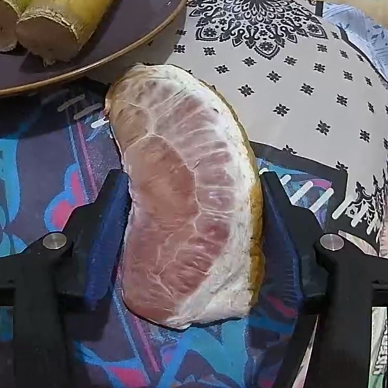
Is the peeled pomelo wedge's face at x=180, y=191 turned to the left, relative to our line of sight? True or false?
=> True.
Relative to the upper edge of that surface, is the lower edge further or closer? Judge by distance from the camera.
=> Closer.
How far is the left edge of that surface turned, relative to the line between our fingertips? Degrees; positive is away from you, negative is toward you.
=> 17
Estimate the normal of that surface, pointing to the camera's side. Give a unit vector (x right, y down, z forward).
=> [-0.28, -0.27, -0.92]
